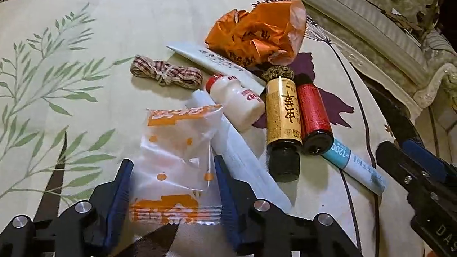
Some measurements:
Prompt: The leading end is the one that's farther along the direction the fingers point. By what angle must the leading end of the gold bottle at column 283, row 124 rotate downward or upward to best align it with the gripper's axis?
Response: turn it 47 degrees down

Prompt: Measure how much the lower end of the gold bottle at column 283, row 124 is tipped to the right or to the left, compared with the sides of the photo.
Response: 3 degrees right

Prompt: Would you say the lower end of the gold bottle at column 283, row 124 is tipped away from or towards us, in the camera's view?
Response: towards

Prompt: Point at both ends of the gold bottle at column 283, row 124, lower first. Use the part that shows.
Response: column 283, row 182 and column 277, row 67

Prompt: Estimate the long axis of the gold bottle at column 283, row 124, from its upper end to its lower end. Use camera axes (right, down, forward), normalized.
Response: (-0.06, 0.91, -0.42)

